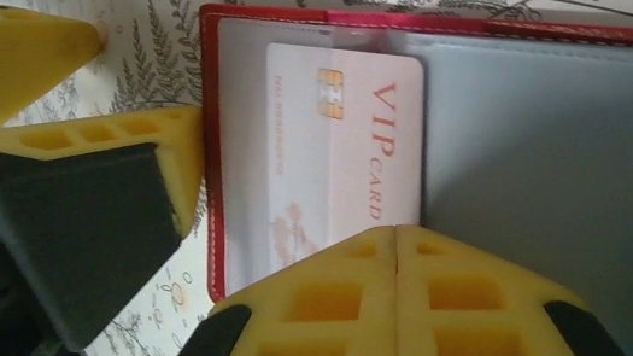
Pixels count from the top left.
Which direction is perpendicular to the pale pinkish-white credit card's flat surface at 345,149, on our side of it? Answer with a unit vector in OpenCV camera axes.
[-0.71, 0.25, -0.65]
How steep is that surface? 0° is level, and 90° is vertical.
1 degree
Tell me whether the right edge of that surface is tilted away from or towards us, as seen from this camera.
towards
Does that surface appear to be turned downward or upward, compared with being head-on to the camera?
down
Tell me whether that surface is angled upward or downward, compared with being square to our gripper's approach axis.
up
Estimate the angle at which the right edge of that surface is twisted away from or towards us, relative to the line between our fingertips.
towards by 37 degrees
